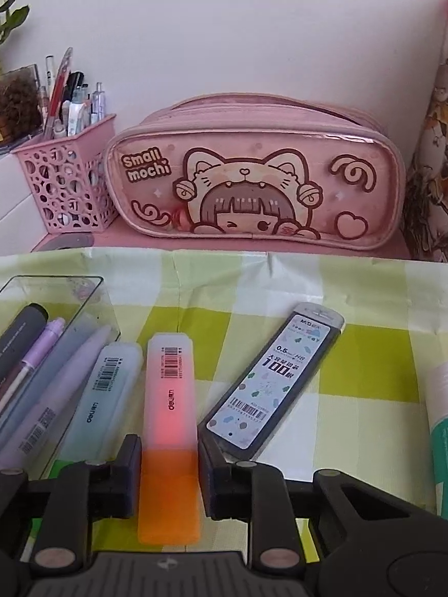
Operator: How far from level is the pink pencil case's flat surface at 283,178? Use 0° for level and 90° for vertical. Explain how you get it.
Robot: Normal (right, down, forward): [-0.14, 0.59, -0.79]
Up: [-0.08, -0.77, -0.63]
Result: 87 degrees
